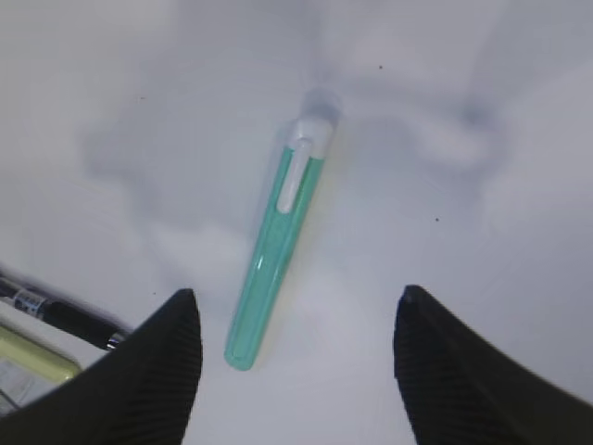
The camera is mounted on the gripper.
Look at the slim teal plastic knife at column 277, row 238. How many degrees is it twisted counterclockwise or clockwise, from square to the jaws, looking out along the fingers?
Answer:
16° clockwise.
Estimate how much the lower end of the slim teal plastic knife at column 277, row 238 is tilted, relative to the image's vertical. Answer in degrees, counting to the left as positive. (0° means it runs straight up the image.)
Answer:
18
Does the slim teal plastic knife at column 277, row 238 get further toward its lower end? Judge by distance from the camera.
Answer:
Yes.
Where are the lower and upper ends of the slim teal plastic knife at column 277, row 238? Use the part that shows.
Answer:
column 235, row 368 and column 317, row 116
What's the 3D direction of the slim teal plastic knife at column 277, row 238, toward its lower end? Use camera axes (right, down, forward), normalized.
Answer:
x=-0.28, y=0.81, z=0.51
